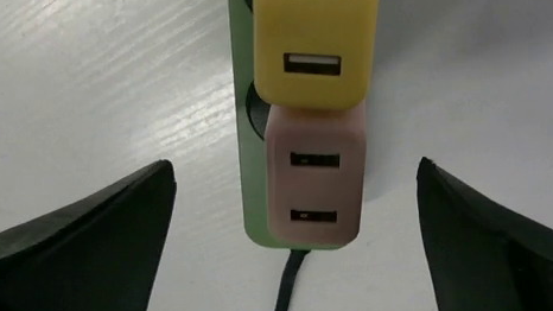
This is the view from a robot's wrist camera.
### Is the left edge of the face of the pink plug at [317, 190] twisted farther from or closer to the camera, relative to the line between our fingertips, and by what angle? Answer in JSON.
{"direction": "farther", "degrees": 3}

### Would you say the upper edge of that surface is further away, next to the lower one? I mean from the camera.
no

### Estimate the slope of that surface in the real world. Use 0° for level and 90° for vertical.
2 deg

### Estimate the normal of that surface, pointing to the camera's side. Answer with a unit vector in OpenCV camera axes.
(-0.13, 0.54, -0.83)

